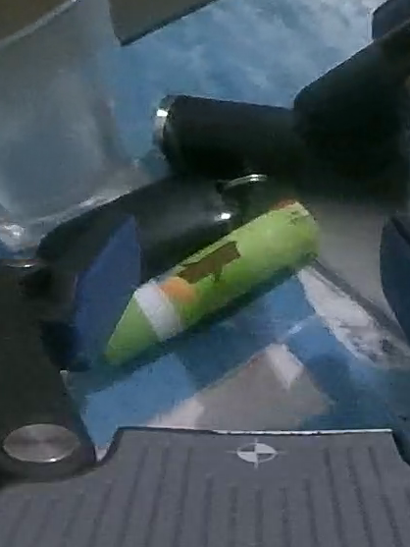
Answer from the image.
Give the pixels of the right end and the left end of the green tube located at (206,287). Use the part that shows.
(314,218) and (96,353)
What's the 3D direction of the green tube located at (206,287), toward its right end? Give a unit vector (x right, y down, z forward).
(0.83, -0.53, 0.16)
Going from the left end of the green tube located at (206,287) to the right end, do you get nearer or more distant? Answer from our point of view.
more distant
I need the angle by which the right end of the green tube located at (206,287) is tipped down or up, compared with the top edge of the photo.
up by 32 degrees
